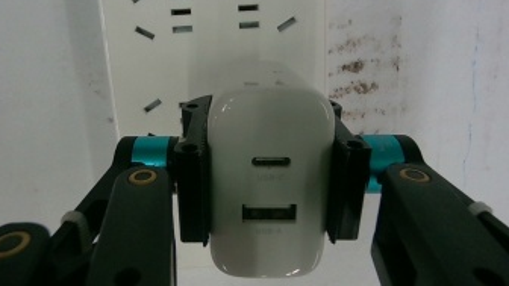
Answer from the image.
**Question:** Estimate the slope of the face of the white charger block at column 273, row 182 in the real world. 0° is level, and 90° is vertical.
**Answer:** 1°.

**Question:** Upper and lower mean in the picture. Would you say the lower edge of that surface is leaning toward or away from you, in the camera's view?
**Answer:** Away from me.

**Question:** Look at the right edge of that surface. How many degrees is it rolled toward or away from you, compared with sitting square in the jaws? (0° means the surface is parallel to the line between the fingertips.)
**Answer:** 0°.

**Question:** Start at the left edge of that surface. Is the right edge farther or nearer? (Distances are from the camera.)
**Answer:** Farther.

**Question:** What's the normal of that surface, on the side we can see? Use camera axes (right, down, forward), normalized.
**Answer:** [0.09, 0.32, -0.94]

